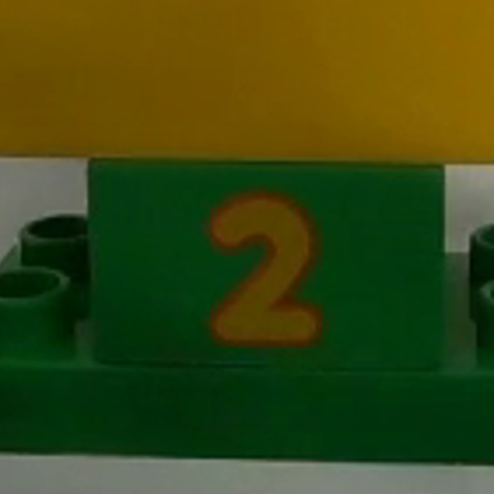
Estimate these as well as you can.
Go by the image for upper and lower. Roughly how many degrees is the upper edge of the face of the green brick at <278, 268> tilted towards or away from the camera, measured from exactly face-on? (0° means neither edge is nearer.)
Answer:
19 degrees towards
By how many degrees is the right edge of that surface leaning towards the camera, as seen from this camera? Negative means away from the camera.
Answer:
5
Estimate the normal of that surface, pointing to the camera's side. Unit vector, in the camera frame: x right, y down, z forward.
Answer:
[-0.11, 0.32, -0.94]
